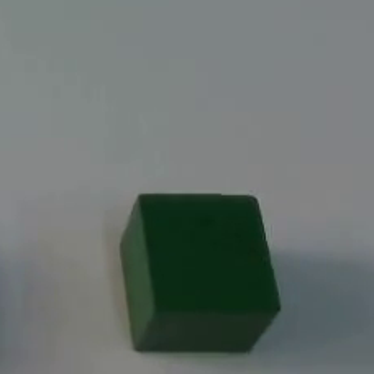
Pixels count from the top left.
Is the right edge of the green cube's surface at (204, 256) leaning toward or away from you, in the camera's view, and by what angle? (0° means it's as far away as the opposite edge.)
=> 15 degrees away from me.
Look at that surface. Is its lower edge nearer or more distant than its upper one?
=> Nearer.
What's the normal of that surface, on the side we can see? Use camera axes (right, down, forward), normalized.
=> [0.23, -0.46, -0.86]
